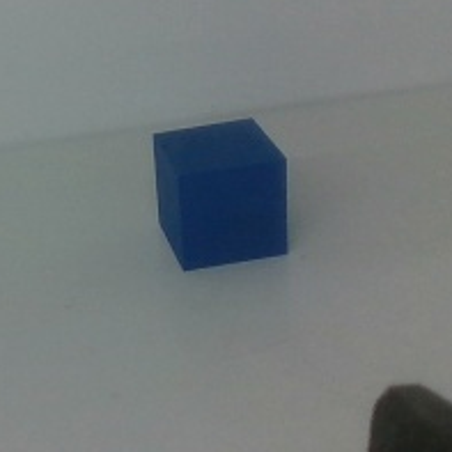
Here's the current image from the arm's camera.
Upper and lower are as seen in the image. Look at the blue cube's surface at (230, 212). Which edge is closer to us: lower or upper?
upper

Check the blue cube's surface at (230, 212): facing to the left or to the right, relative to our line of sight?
right

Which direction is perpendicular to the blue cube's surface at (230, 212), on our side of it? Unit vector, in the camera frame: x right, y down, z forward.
x=0.23, y=0.52, z=-0.82

